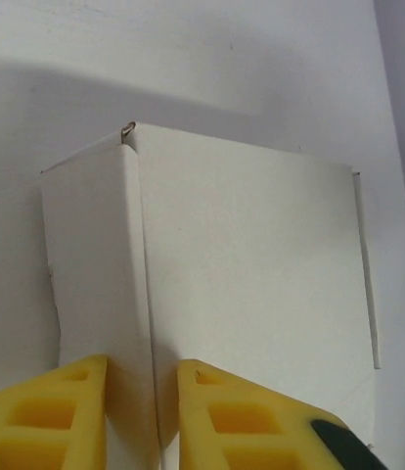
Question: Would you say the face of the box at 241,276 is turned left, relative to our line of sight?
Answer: No

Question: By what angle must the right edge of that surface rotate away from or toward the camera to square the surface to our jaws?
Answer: Turn it 42 degrees toward the camera

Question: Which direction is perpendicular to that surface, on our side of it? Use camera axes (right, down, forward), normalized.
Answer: x=0.77, y=-0.07, z=-0.64

